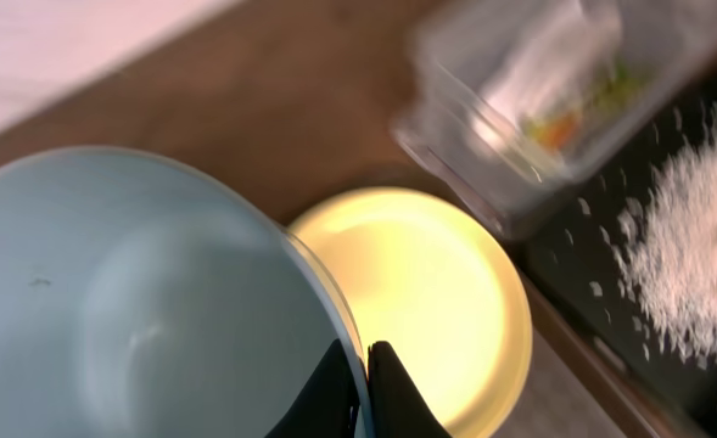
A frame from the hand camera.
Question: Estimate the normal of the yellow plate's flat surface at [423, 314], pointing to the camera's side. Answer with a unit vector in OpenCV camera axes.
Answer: (-0.03, -0.35, -0.94)

